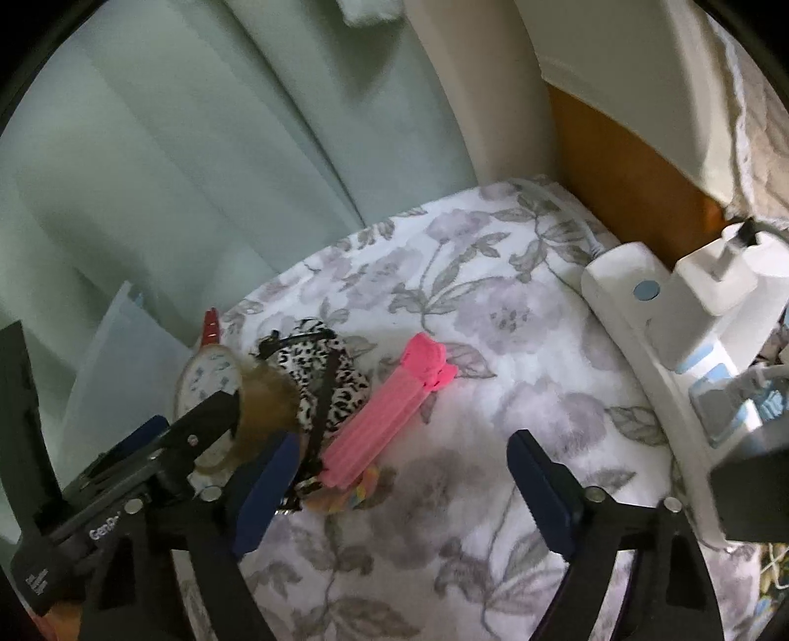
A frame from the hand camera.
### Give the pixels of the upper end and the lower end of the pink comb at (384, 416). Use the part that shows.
(444, 345) and (322, 485)

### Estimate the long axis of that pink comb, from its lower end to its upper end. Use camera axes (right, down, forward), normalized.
[0.65, -0.72, 0.22]

